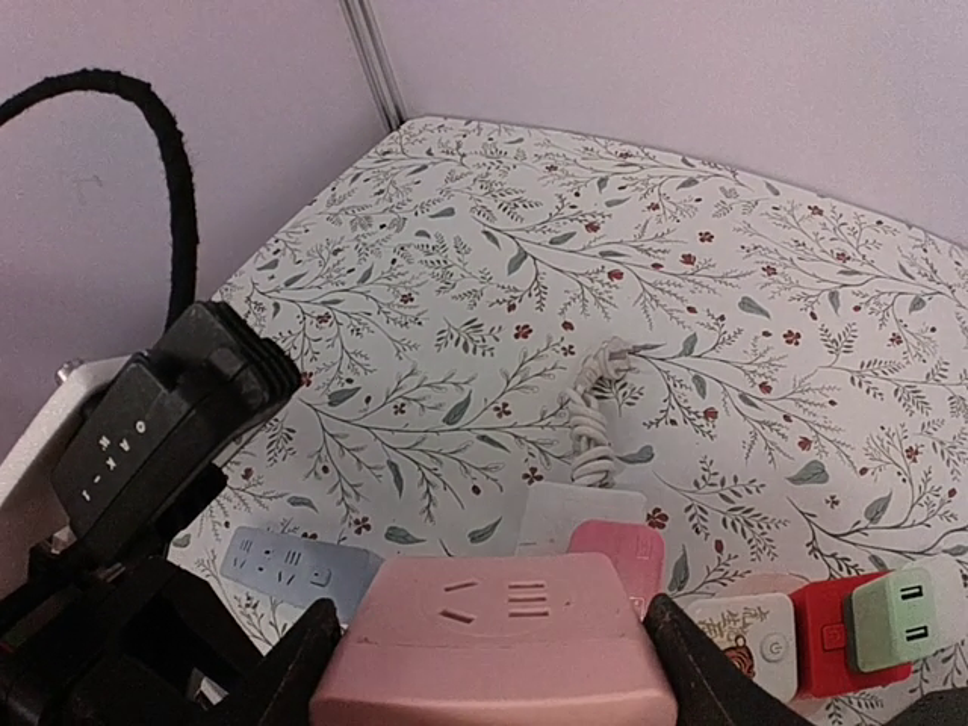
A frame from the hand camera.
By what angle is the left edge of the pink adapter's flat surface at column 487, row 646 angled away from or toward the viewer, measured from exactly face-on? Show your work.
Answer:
Normal (right, down, forward): [-0.03, -1.00, -0.04]
Result: 3° away
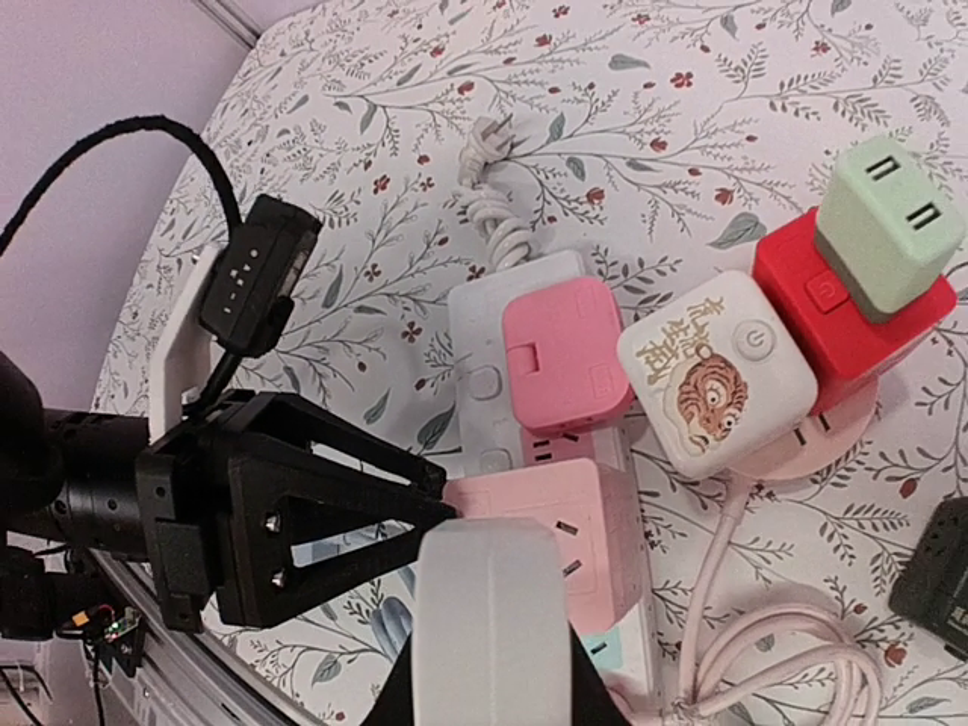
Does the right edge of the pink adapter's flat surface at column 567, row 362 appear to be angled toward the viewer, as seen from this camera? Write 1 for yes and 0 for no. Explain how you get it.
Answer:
Normal (right, down, forward): [-0.48, -0.28, -0.83]
Result: 1
